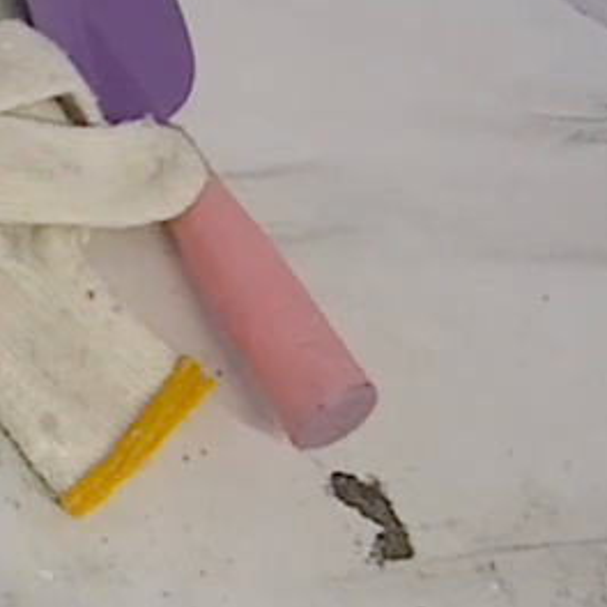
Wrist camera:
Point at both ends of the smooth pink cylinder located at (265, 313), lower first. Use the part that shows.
(344, 435) and (187, 194)
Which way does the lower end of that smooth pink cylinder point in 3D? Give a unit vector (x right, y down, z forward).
[0.51, 0.73, -0.46]
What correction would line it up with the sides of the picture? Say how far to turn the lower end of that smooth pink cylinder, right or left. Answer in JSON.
{"turn": "left", "degrees": 33}
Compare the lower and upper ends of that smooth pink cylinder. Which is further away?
the upper end
